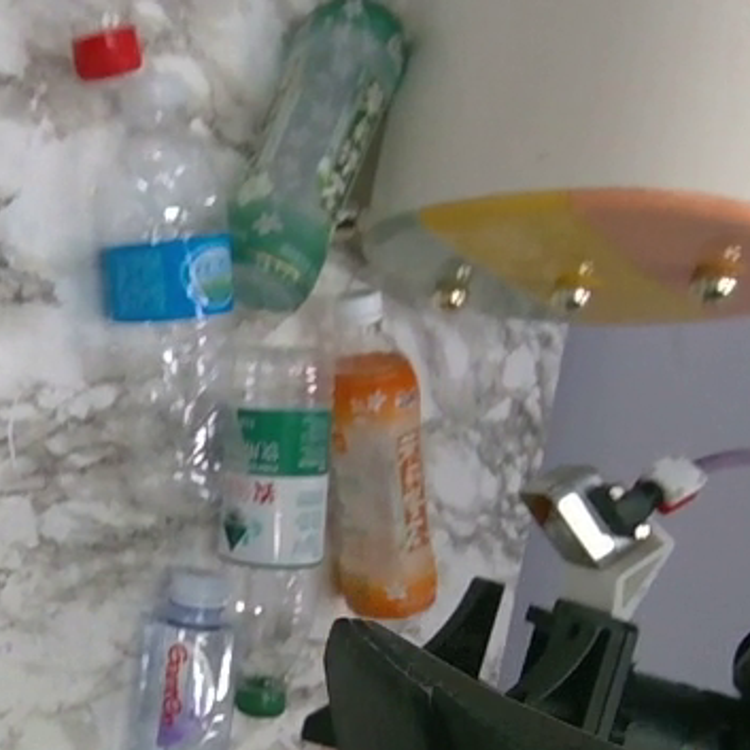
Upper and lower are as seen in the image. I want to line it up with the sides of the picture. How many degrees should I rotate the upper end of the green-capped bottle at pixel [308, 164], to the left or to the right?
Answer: Turn it left by 20°.
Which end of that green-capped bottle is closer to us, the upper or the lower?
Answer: Lower.
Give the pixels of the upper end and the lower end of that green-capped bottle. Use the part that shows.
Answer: [369, 1] and [254, 309]
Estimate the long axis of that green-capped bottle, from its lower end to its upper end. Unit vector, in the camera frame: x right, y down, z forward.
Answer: (0.28, -0.88, 0.37)
